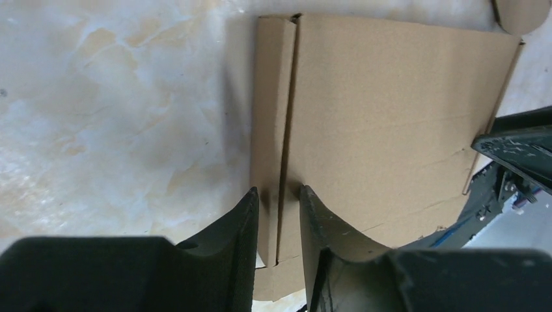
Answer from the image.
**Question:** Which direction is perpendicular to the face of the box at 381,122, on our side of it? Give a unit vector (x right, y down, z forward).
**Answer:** [0.47, 0.38, -0.80]

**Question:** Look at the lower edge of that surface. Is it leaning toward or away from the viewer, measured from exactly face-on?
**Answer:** away

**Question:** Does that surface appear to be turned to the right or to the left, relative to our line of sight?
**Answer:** right

